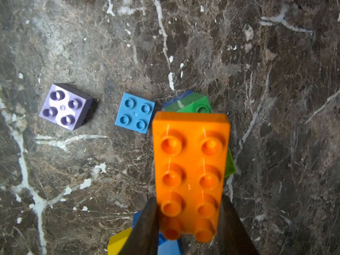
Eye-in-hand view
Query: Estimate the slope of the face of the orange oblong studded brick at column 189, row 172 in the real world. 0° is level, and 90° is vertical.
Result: 13°
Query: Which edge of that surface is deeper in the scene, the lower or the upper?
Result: the lower edge
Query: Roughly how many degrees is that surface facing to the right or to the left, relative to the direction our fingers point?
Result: 0°
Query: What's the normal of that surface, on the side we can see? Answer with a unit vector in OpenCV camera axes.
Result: (-0.09, 0.41, -0.91)
